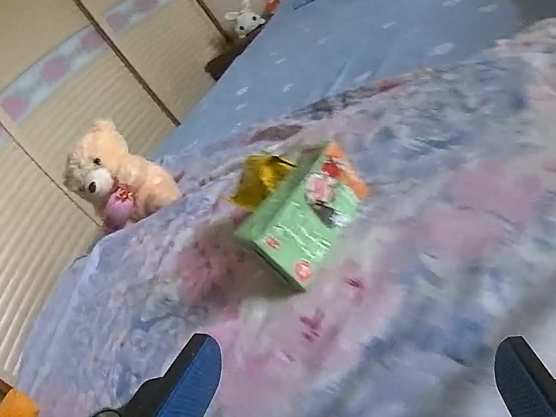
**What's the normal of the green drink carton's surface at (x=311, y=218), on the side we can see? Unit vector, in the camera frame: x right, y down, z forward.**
(0.60, 0.03, -0.80)

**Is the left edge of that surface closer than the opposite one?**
Yes.

